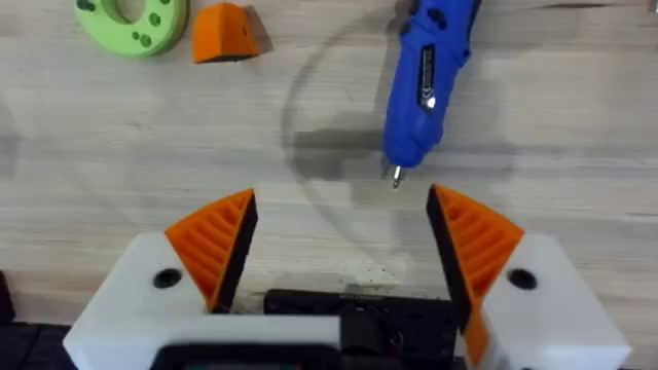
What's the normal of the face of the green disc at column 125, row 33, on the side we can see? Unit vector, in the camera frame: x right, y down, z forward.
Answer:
(-0.09, 0.32, -0.94)
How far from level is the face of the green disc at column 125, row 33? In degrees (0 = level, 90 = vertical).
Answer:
0°
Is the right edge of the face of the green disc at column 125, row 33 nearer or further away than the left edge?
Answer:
nearer
